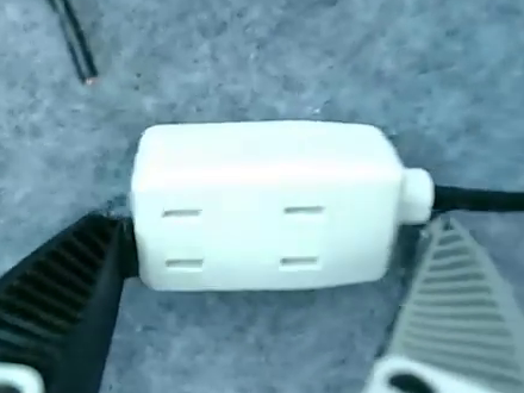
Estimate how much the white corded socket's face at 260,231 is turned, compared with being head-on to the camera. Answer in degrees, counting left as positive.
-5
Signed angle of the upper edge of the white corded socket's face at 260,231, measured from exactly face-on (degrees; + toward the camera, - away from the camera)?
32
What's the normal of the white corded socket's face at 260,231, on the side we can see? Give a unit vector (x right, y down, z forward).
[0.08, 0.47, -0.88]
